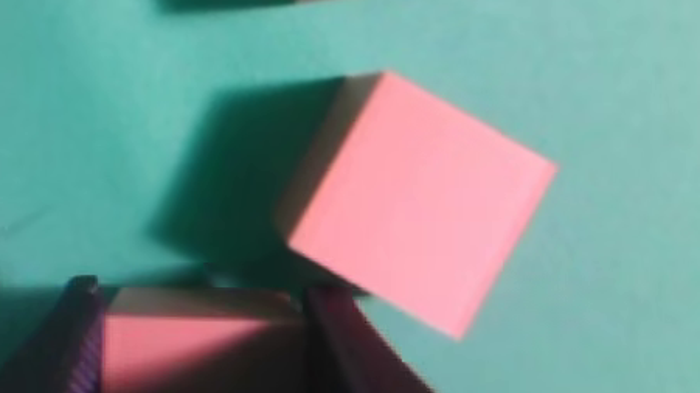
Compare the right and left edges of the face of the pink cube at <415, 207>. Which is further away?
Right.
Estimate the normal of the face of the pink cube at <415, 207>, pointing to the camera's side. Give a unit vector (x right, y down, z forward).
[0.19, 0.13, -0.97]
